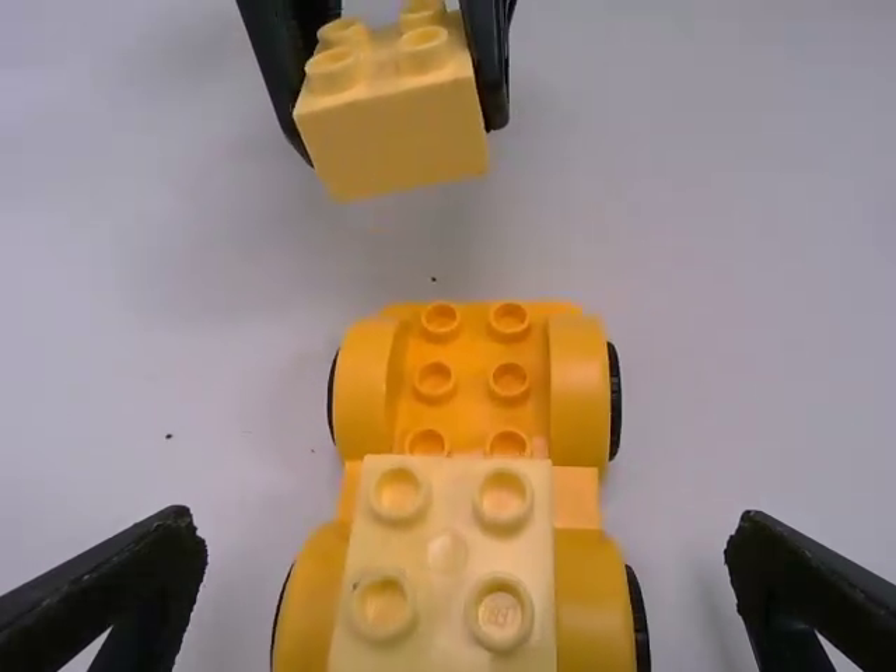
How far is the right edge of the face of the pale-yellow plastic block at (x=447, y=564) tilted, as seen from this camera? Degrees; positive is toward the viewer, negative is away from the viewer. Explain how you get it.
Normal (right, down, forward): [-0.09, -0.57, -0.82]
Result: 5

